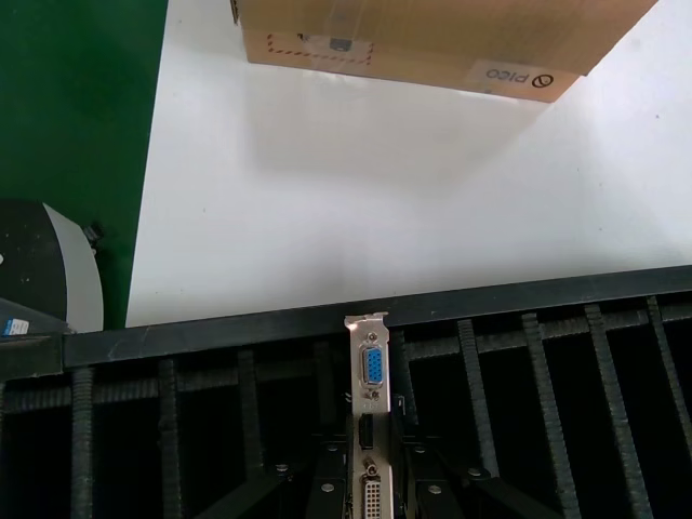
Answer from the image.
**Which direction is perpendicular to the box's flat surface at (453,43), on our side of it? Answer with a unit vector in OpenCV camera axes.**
x=-0.07, y=0.97, z=-0.25

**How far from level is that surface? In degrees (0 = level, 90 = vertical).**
89°.

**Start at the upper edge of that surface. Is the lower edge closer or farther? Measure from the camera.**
Farther.

